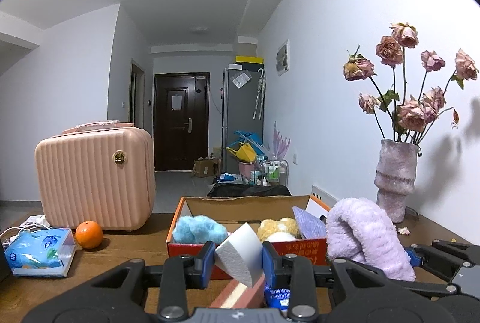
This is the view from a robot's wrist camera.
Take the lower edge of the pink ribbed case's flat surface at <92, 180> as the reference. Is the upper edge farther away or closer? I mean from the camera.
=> closer
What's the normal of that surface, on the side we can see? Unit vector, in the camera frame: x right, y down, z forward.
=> x=0.18, y=0.16, z=-0.97
